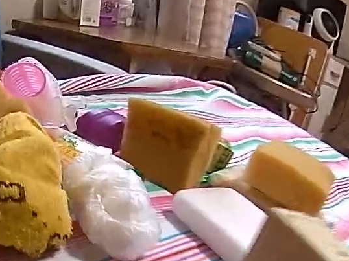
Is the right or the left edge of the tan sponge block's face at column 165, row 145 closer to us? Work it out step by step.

Normal (right, down, forward): x=-0.43, y=-0.07, z=-0.90
Result: Right

